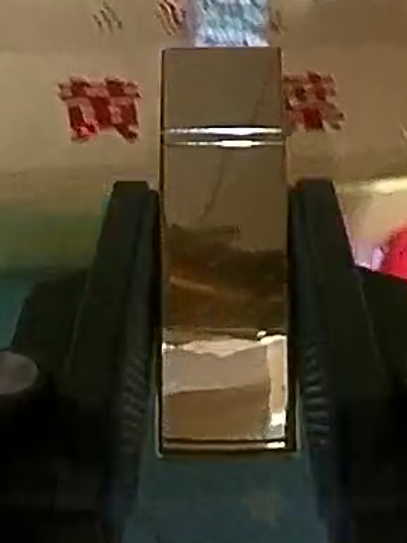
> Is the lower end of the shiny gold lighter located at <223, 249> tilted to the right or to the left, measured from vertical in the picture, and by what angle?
2° right.
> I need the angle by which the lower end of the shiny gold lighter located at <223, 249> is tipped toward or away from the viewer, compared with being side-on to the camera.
9° toward.
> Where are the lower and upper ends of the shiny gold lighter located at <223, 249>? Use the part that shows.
<231, 453> and <216, 44>
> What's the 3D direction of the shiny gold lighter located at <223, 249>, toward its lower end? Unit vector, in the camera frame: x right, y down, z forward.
(0.03, 0.99, -0.12)
